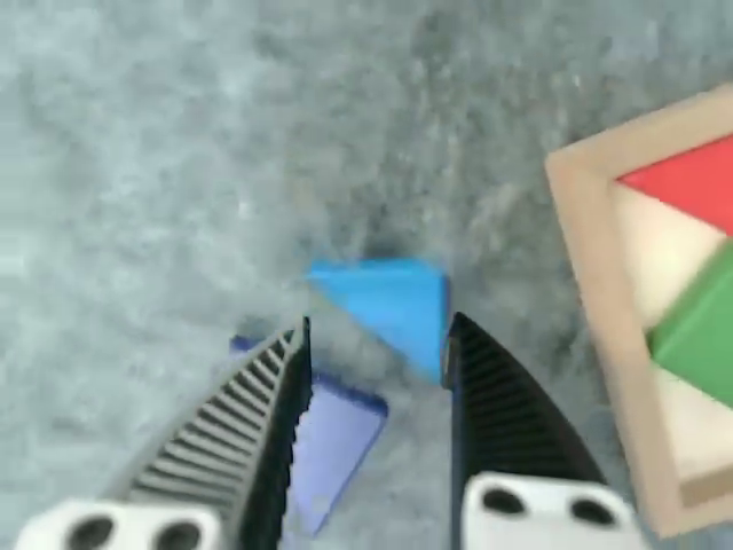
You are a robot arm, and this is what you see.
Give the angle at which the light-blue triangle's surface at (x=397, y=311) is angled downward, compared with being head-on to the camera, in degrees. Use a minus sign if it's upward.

30

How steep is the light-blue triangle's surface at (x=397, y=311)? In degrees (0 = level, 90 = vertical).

10 degrees.

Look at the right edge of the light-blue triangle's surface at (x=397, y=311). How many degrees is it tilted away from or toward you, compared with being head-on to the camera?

Toward me by 3 degrees.

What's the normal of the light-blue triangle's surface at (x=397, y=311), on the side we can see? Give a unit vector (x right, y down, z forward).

(-0.10, 0.44, -0.89)

